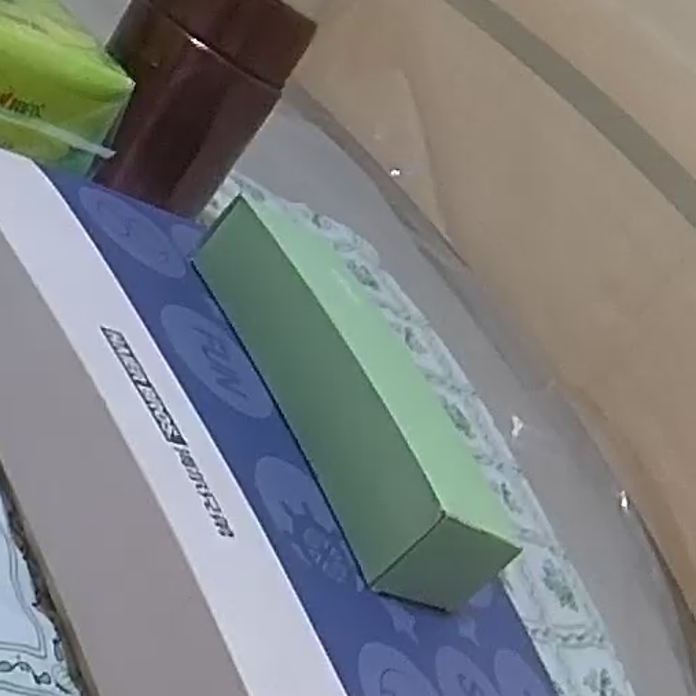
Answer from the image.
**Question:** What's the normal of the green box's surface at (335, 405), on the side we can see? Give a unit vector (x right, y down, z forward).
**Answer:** [-0.55, -0.28, -0.78]

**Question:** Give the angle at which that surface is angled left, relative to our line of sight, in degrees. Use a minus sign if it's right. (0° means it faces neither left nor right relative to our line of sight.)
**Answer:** 35

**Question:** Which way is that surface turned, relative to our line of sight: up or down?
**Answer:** up

